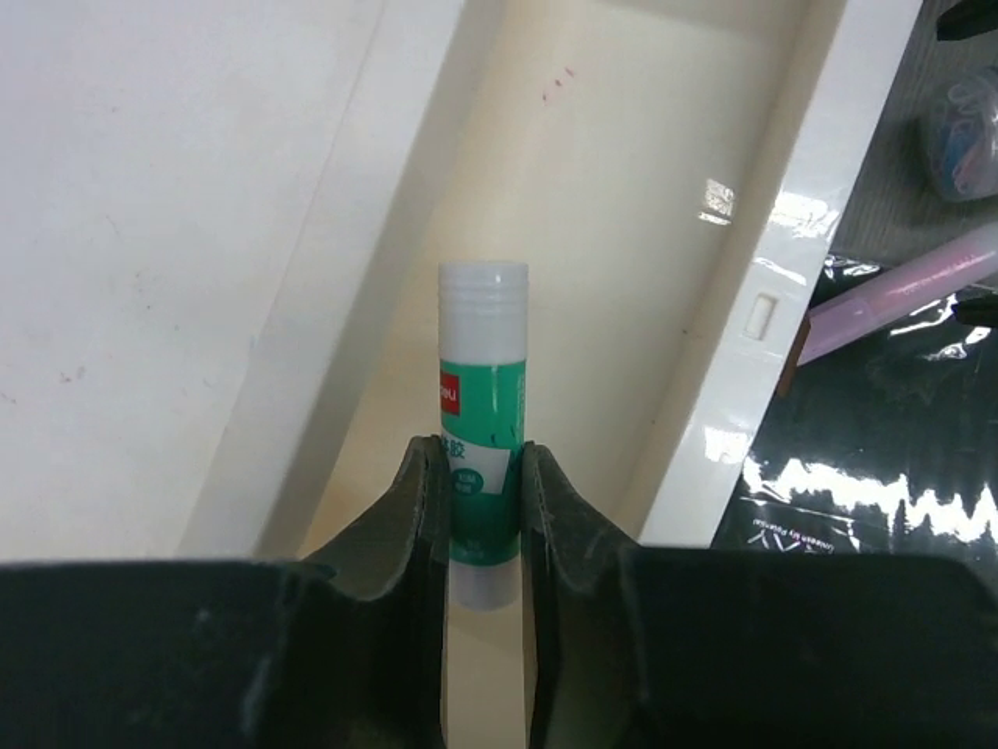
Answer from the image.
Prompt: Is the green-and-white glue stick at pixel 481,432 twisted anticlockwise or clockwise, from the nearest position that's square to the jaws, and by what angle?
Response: Anticlockwise by 1°.

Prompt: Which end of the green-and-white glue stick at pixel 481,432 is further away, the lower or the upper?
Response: Lower.

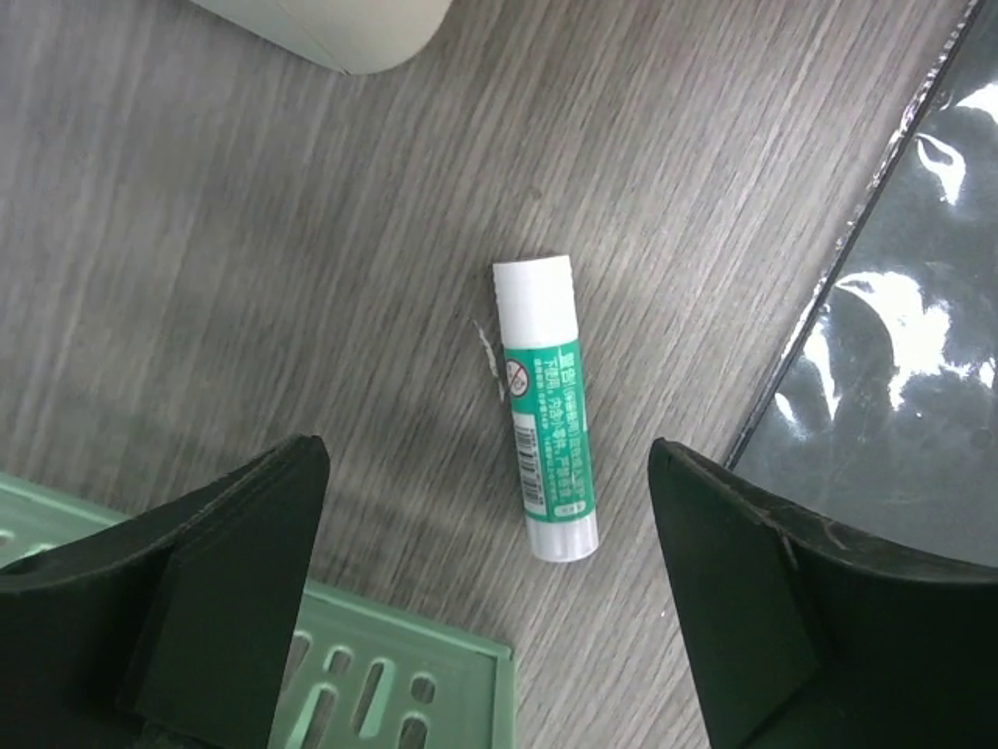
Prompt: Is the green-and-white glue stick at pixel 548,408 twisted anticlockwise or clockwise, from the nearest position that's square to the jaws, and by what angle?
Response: Anticlockwise by 9°.

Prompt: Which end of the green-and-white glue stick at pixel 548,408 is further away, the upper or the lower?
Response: Lower.

